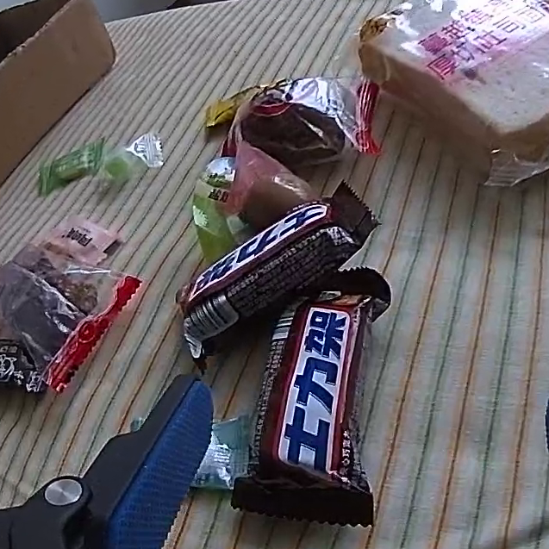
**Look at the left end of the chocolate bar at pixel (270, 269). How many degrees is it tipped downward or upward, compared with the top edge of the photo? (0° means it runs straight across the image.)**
Down by 35°.

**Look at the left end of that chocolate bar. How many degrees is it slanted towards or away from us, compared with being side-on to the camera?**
Away by 1°.

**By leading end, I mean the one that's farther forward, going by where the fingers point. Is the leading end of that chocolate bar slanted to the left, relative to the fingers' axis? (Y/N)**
N

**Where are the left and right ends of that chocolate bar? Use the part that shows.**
(176, 334) and (364, 203)

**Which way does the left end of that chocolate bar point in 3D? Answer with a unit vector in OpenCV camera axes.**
[-0.82, 0.57, 0.02]

